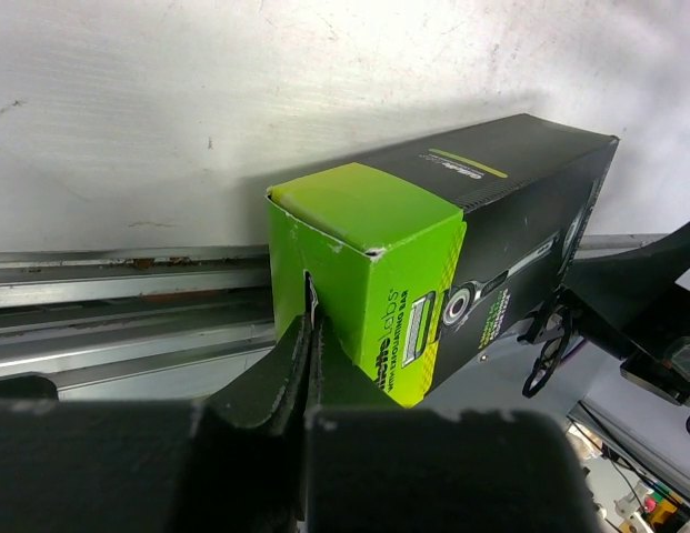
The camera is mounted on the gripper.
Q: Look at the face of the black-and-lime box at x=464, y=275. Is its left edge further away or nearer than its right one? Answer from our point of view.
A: Nearer.
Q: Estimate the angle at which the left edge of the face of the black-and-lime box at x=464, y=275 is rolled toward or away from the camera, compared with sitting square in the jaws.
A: Toward by 42°.
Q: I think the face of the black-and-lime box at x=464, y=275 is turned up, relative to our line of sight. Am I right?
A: No.
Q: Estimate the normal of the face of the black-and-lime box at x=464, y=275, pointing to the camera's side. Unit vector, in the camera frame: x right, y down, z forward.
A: [0.68, 0.44, -0.59]
